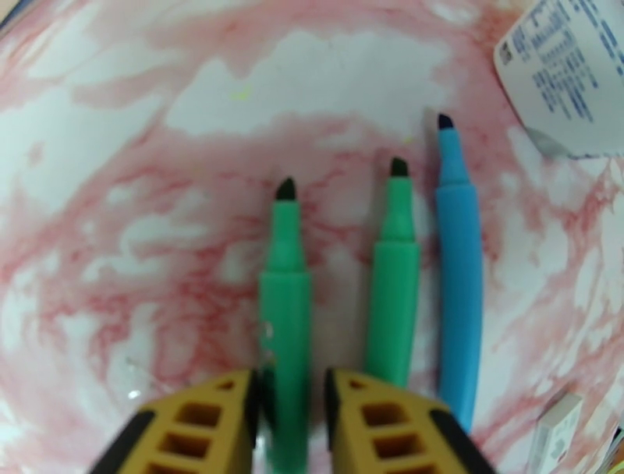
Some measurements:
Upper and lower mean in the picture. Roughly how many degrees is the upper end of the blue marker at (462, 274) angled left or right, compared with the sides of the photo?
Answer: 2 deg left
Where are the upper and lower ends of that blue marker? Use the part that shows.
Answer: (442, 114) and (452, 432)
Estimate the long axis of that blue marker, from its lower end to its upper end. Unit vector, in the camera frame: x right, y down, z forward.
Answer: x=-0.08, y=-1.00, z=0.02
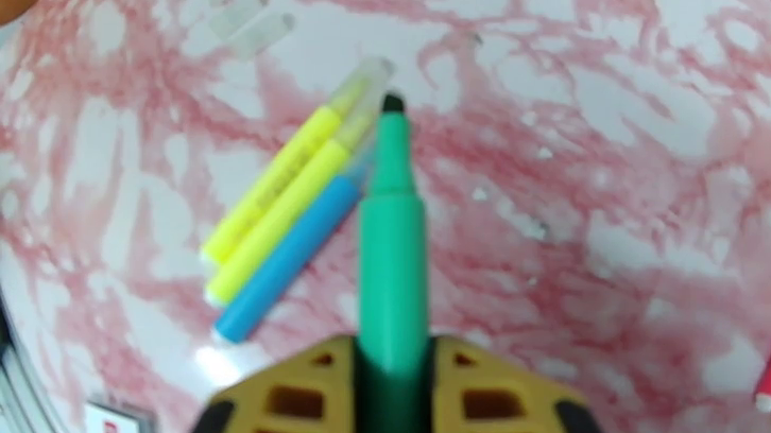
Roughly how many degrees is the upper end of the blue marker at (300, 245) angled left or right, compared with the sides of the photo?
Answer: 39 deg right
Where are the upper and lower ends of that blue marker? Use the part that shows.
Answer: (379, 148) and (223, 339)
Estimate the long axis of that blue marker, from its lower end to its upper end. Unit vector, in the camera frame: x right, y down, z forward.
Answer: x=0.61, y=-0.78, z=0.15
